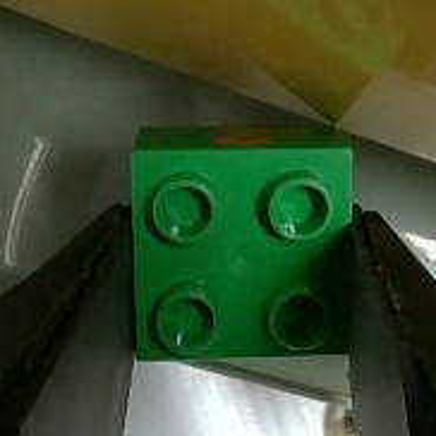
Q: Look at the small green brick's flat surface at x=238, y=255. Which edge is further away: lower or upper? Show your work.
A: Normal (right, down, forward): (-0.01, 0.13, -0.99)
Result: Lower.
